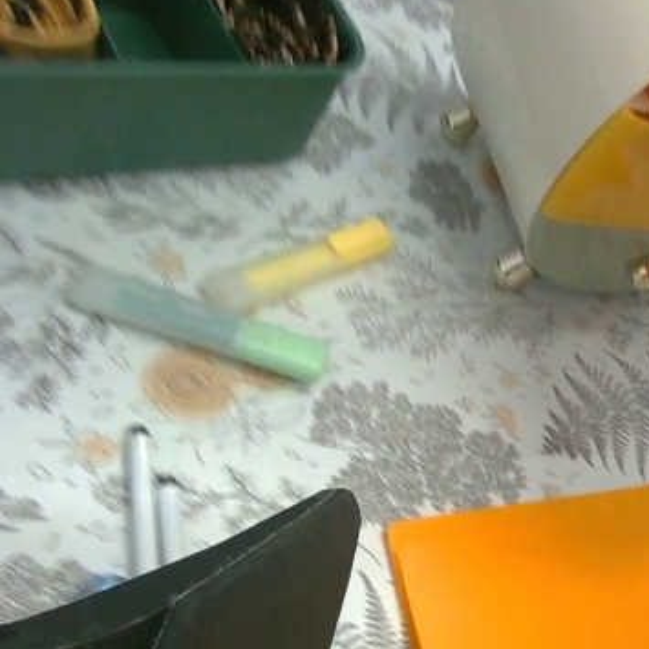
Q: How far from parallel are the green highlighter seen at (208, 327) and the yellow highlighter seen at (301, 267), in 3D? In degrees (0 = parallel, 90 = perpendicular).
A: 50 degrees
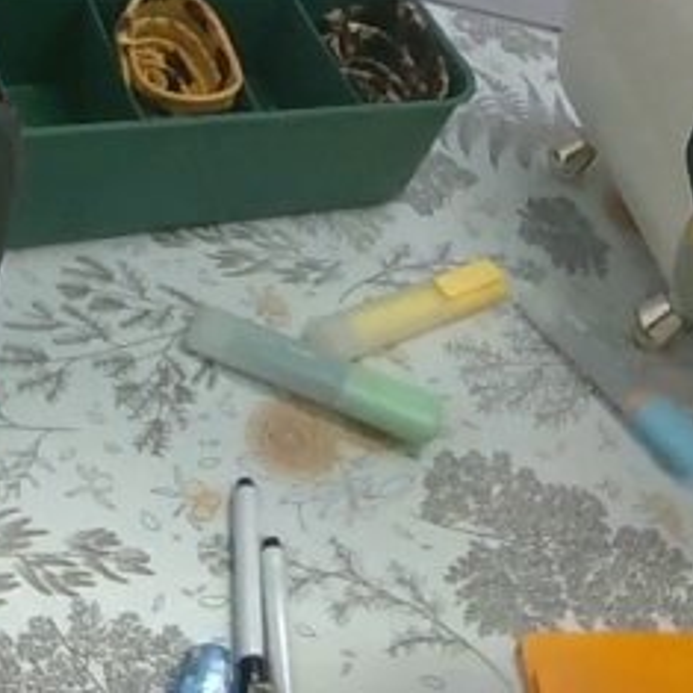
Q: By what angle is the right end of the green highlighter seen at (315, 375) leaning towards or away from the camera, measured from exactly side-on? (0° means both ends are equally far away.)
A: 1 degree towards
